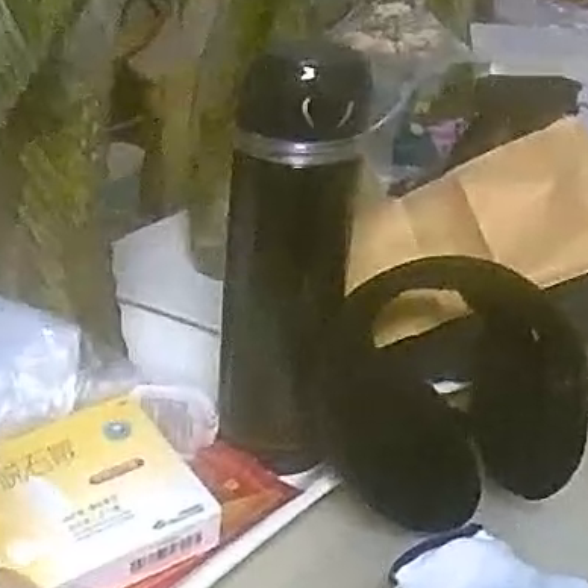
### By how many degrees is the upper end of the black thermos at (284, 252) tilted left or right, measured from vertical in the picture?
7 deg right.

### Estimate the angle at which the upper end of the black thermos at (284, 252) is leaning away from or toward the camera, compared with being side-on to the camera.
25 deg toward.

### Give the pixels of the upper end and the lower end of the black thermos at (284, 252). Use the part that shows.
(313, 39) and (260, 469)

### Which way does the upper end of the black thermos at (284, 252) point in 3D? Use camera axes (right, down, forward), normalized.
x=0.09, y=-0.90, z=-0.44

